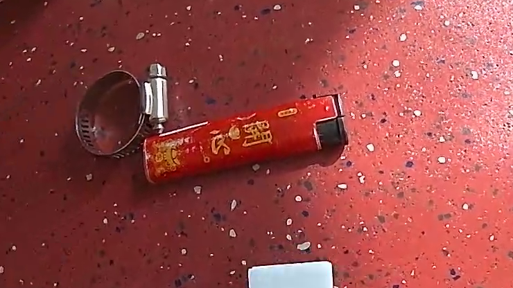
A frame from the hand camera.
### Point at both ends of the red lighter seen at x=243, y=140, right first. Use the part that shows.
x=344, y=119 and x=143, y=166

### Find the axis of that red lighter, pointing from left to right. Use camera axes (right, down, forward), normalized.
[0.97, -0.22, -0.13]

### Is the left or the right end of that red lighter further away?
Left

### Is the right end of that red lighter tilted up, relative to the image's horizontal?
Yes

